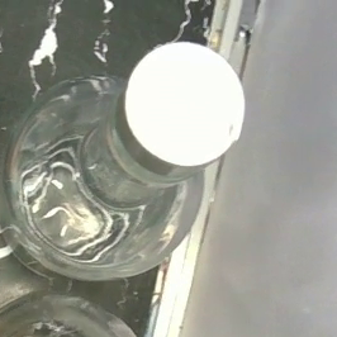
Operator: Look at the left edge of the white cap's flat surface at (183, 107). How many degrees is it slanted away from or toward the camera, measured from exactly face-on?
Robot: Toward by 16 degrees
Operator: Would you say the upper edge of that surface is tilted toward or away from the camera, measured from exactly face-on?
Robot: Away
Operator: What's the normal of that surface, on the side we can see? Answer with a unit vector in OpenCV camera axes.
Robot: [0.24, -0.21, -0.95]
